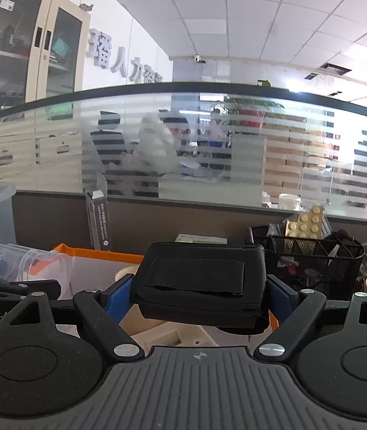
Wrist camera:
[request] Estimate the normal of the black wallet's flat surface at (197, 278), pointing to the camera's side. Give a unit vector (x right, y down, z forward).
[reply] [-0.11, -0.72, -0.69]
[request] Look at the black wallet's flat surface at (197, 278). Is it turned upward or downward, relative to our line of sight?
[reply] Up.
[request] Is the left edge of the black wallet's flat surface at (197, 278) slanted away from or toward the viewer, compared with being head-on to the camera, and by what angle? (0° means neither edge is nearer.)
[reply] Away by 5°.
